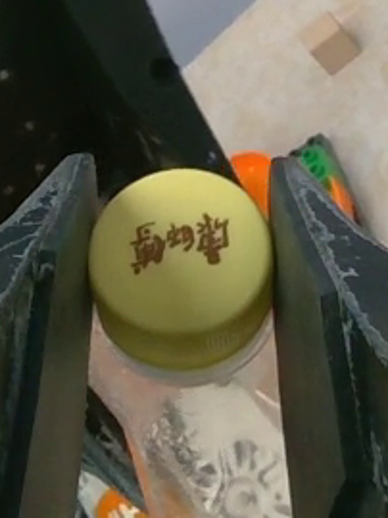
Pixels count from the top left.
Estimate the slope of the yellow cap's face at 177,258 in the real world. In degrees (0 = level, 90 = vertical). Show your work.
Normal (right, down, forward): [0.00, -0.35, -0.94]
Up: [-0.63, -0.48, -0.61]
Result: 42 deg
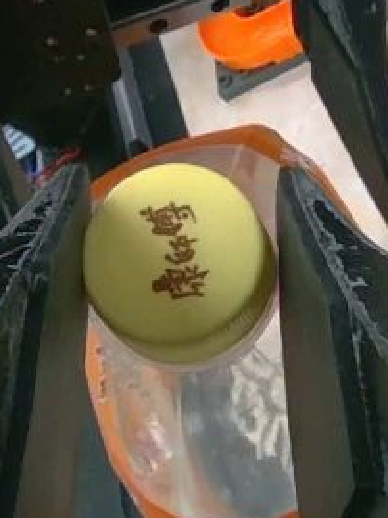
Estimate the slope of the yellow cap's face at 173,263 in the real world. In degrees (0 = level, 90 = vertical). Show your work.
Normal (right, down, forward): [-0.11, -0.18, -0.98]
Up: [-0.59, -0.33, -0.74]
Result: 32 deg
